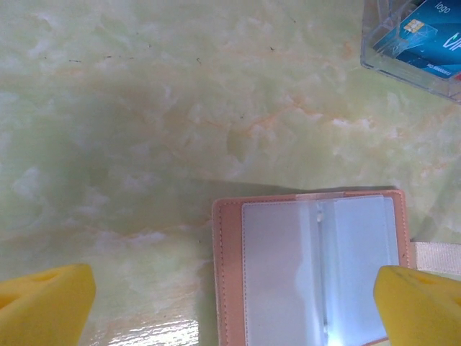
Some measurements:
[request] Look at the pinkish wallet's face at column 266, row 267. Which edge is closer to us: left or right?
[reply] Left.
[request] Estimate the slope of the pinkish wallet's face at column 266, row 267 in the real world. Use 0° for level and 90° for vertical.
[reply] 4 degrees.
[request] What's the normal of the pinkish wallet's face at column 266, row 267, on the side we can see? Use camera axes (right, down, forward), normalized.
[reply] x=0.28, y=-0.08, z=-0.96
